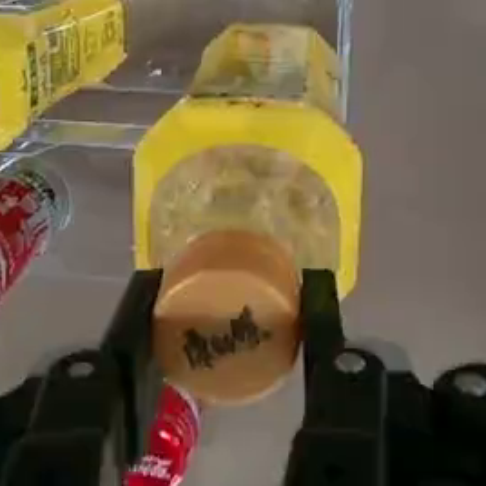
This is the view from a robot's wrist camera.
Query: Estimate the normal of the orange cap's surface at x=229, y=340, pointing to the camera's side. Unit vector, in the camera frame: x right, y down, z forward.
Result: (-0.04, 0.38, -0.92)
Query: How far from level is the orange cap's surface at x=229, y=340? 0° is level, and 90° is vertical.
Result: 7°
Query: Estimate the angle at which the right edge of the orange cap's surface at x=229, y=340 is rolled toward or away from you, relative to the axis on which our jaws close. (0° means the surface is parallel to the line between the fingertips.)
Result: 0°
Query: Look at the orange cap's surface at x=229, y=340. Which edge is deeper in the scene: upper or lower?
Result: the lower edge
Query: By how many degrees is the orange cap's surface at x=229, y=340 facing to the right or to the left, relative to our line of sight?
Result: 4° to the left
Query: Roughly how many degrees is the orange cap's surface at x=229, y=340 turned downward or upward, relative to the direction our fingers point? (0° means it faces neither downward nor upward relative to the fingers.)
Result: 1° downward
